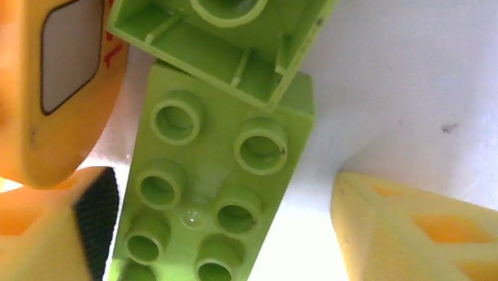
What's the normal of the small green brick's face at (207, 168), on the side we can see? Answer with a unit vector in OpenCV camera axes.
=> (-0.13, 0.55, -0.83)
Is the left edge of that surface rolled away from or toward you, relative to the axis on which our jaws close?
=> Away.
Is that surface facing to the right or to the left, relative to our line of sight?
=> Left.
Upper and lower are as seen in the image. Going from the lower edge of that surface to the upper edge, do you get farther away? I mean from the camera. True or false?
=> False.
